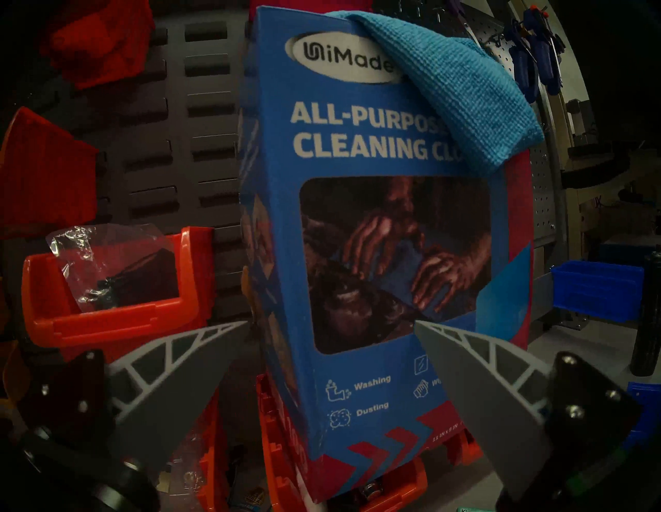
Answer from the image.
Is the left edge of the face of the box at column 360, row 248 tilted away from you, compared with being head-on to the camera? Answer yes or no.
No
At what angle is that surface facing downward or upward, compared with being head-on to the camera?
Downward by 4 deg
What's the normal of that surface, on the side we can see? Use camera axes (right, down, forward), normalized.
[0.37, 0.10, -0.92]
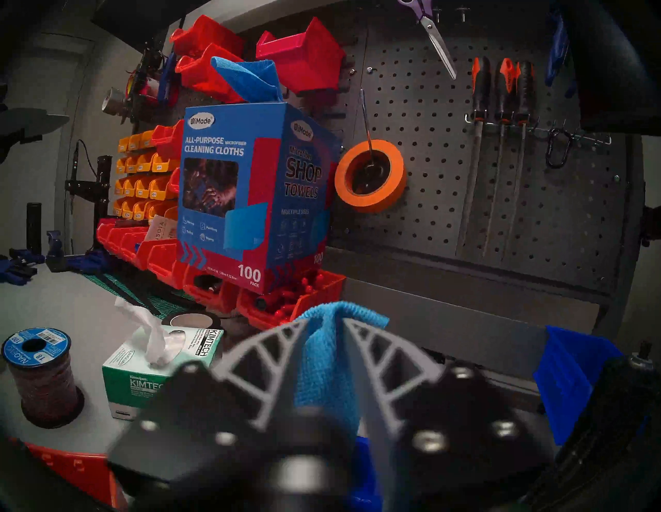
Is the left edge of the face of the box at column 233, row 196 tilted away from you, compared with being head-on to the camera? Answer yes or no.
Yes
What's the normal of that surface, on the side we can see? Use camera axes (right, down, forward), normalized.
[-0.38, 0.17, -0.91]
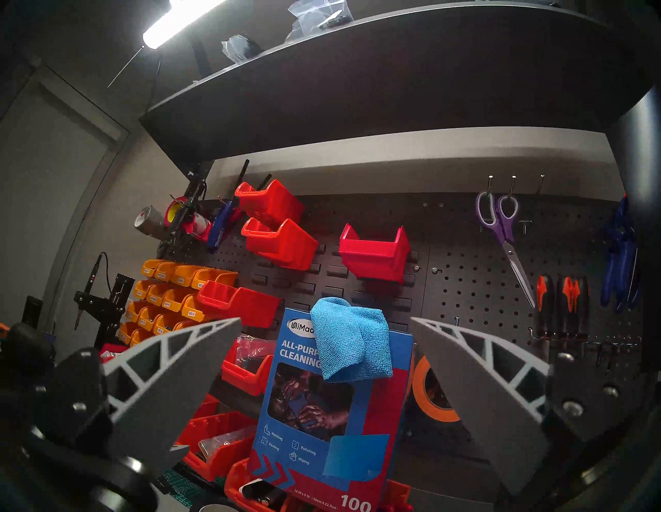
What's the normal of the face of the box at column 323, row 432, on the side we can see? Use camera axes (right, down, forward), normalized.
[-0.35, -0.32, -0.88]
